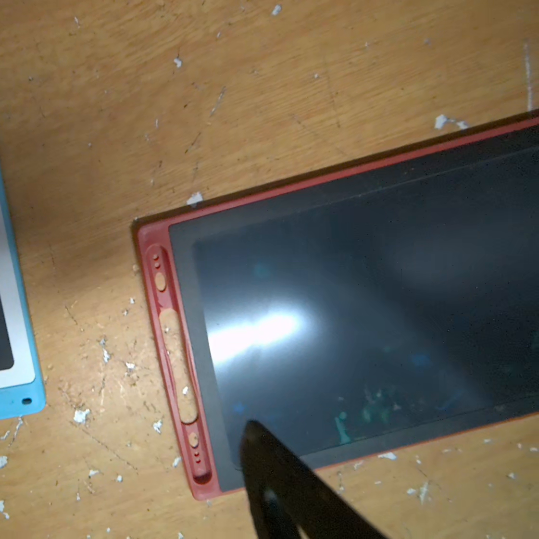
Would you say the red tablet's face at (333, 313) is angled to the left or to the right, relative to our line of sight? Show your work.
Normal (right, down, forward): (0.50, 0.22, -0.84)
Result: to the right
